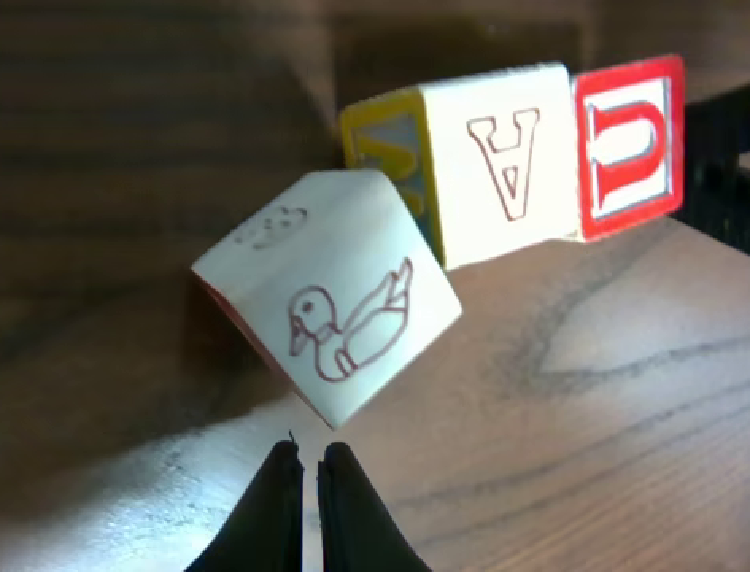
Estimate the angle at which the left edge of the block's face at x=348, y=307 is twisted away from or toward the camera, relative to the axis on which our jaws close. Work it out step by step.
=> Normal (right, down, forward): [0.44, 0.12, -0.89]
Line between the fingertips: [0.99, 0.01, 0.12]
Result: Toward by 19 degrees
